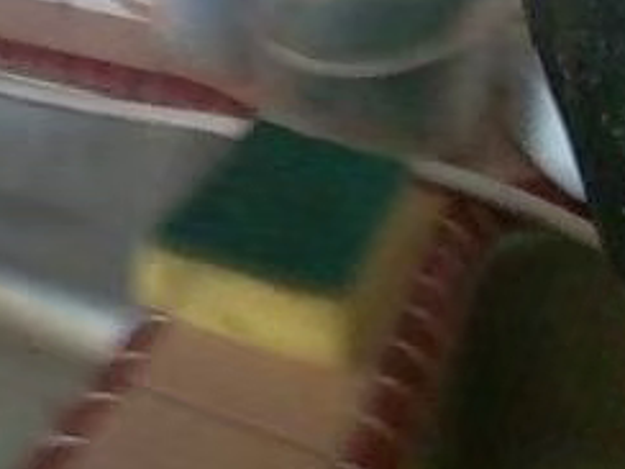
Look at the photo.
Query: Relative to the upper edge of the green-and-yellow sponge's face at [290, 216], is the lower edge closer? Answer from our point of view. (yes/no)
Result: Yes.
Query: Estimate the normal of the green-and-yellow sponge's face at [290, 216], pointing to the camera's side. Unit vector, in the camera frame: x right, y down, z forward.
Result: [0.07, -0.82, -0.57]
